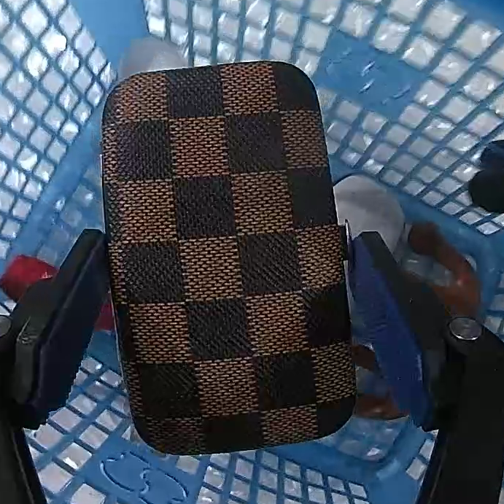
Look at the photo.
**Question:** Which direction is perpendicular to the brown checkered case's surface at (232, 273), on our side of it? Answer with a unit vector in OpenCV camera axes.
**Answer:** x=0.02, y=0.00, z=-1.00

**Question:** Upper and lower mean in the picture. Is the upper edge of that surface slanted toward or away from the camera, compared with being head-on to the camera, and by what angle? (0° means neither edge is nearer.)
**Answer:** Toward the camera by 3 deg

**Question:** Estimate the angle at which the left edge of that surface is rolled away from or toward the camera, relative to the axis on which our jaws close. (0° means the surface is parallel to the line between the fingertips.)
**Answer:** Away from the camera by 2 deg

